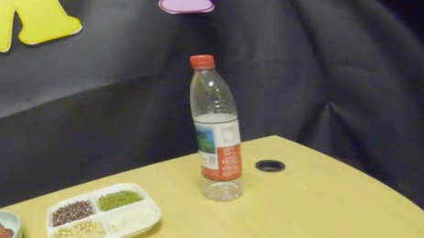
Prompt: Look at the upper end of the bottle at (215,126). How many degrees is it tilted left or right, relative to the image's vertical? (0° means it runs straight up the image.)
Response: 9 degrees left

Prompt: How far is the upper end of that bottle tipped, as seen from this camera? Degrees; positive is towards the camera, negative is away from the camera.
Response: 7

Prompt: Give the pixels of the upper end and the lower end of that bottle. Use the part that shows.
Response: (199,55) and (222,199)

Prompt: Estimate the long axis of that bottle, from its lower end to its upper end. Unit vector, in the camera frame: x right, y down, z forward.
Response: (-0.10, -0.99, -0.08)

